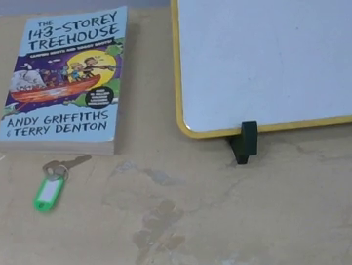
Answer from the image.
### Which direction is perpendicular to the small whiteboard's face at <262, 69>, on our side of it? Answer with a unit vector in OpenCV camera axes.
[0.18, -0.09, -0.98]

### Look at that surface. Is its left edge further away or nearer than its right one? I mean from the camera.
Nearer.

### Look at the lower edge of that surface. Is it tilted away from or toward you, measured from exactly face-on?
Toward.

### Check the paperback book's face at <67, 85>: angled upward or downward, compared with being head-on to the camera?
Up.

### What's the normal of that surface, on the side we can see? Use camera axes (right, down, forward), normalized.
[0.06, -0.62, -0.78]

